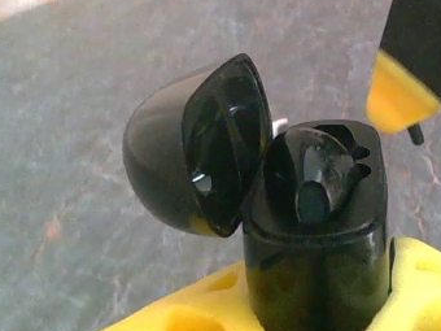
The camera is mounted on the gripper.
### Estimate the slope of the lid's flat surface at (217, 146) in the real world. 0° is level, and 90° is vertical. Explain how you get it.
Normal (right, down, forward): x=0.84, y=-0.24, z=-0.49
Up: x=-0.06, y=-0.73, z=-0.68
Result: 62 degrees

